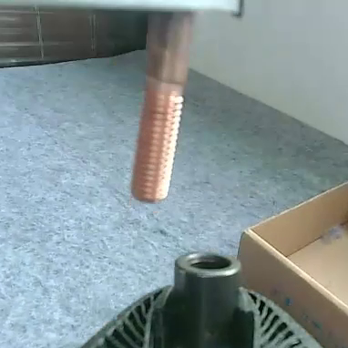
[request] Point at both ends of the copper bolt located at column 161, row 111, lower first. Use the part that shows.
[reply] column 149, row 202 and column 173, row 9
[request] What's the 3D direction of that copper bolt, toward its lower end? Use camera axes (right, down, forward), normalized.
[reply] x=-0.14, y=0.94, z=0.30
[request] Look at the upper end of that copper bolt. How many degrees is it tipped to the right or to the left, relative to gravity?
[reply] right by 6 deg
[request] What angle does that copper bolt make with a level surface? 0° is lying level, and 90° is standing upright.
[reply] 76 deg
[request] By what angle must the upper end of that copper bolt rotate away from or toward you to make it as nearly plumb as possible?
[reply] turn it toward me by 13 deg
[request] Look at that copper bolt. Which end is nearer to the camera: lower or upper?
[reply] upper
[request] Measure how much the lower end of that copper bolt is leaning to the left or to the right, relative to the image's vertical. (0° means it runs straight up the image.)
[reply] left by 7 deg
